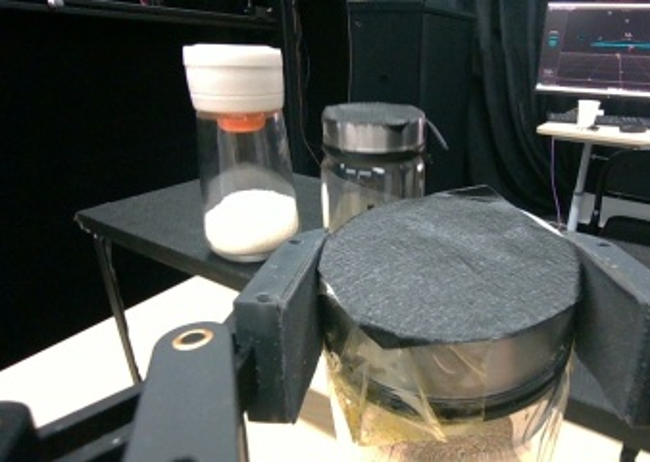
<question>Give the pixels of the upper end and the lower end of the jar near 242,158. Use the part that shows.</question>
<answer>228,44 and 256,261</answer>
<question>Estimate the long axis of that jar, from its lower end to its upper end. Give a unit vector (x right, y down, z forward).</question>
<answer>[-0.06, -0.94, -0.35]</answer>
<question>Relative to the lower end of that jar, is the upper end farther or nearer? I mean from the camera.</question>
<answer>Nearer</answer>
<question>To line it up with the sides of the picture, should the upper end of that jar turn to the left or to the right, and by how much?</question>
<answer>Turn it right by 7°</answer>
